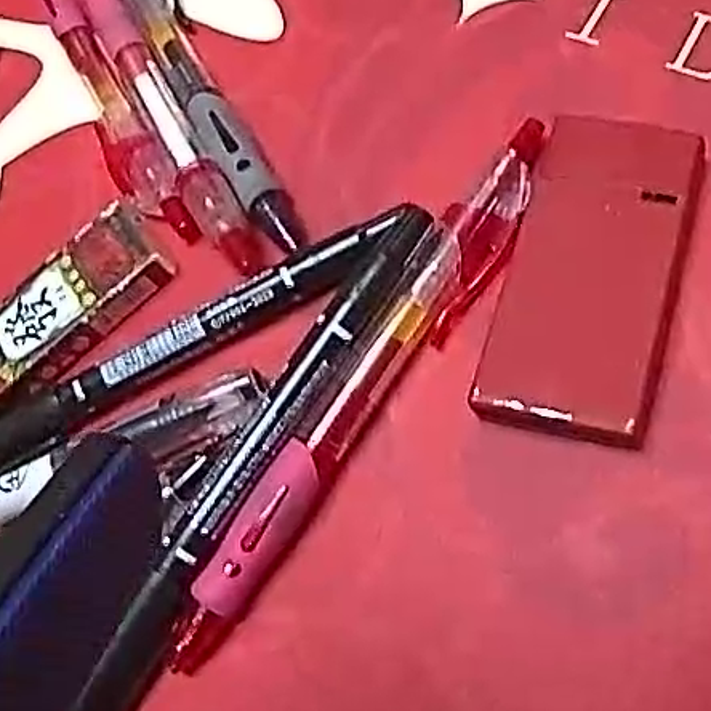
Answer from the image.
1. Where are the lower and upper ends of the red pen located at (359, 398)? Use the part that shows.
(168, 663) and (554, 130)
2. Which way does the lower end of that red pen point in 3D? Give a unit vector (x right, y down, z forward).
(-0.59, 0.80, -0.14)
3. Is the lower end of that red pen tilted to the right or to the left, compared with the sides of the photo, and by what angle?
left by 36 degrees
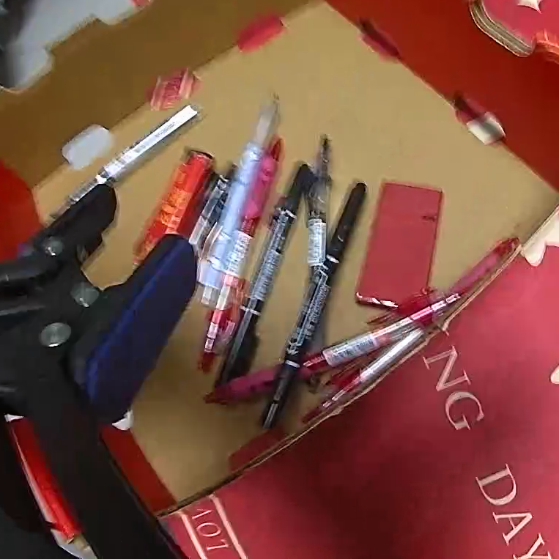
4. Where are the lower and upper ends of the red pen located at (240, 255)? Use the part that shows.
(208, 372) and (277, 137)
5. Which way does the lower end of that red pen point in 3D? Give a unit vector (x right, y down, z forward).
(-0.26, 0.95, -0.16)
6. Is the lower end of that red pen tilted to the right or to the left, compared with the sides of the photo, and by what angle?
left by 16 degrees
